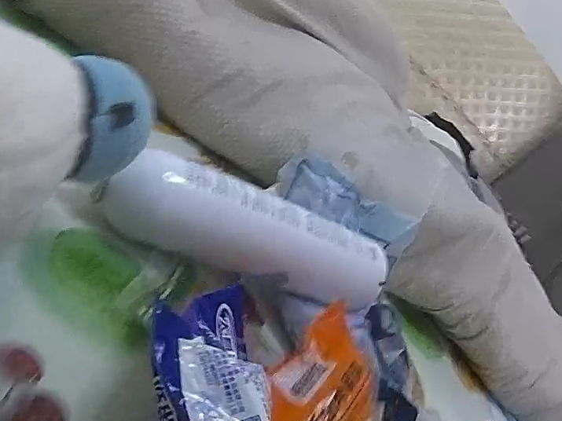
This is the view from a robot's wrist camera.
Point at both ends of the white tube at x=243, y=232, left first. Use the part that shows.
x=102, y=185 and x=383, y=284
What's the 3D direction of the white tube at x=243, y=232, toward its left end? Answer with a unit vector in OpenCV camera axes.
x=-0.79, y=-0.31, z=-0.52
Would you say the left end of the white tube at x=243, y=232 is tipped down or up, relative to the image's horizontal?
up
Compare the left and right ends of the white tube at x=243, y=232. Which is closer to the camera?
the left end
